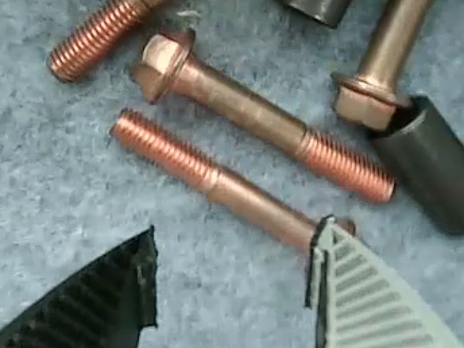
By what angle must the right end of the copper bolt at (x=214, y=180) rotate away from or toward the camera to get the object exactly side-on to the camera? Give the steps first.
Ends: right (x=314, y=242); left (x=116, y=120)
Axis, left to right (right, down, forward): x=0.85, y=0.52, z=0.11
Result: Turn it toward the camera by 5 degrees
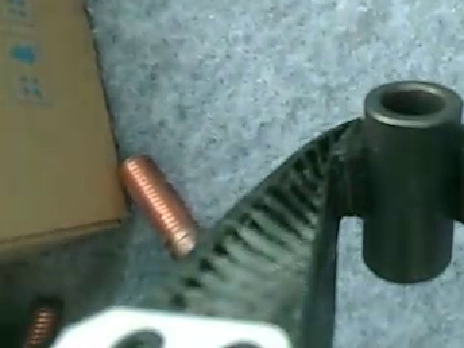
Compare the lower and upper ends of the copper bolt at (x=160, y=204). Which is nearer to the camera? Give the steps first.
Ends: lower (x=191, y=250); upper (x=128, y=158)
Axis, upper to lower (right, down, forward): x=0.56, y=0.74, z=-0.37
Result: Lower
